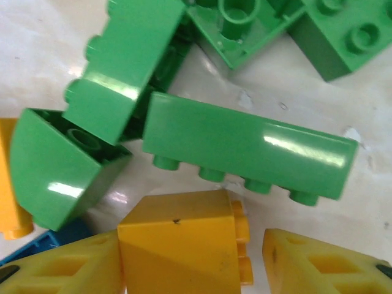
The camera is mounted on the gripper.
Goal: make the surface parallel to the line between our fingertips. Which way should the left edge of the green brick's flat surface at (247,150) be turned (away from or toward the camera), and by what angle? Turn it toward the camera by 6 degrees
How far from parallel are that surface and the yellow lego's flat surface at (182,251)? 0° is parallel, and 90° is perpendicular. 3 degrees
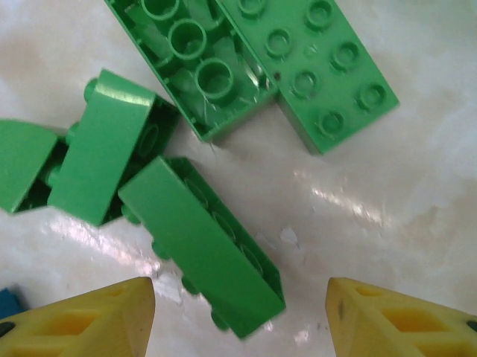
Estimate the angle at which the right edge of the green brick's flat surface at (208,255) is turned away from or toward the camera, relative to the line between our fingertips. Toward by 1 degree
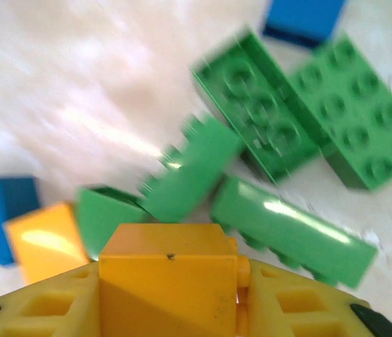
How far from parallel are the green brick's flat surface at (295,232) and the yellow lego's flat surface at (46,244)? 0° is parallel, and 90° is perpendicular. 1 degree
